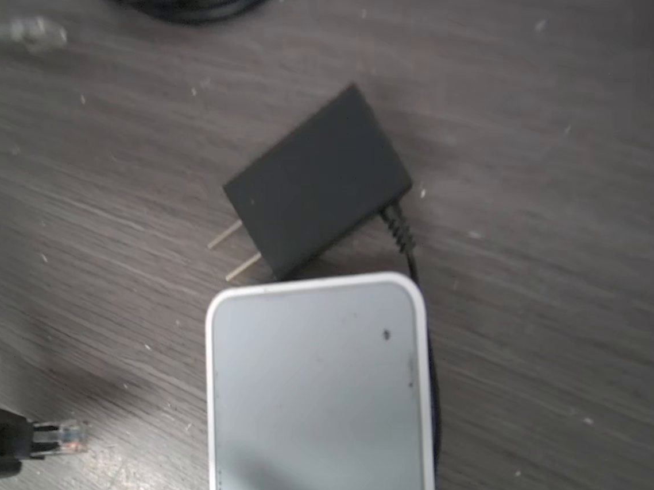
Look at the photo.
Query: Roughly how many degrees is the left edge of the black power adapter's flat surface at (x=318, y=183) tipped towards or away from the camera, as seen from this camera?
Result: away by 6°
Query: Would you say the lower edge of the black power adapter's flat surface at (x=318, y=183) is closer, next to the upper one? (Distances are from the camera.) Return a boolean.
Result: true
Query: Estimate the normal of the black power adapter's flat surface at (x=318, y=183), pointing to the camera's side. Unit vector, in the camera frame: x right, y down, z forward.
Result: [-0.06, -0.22, -0.97]
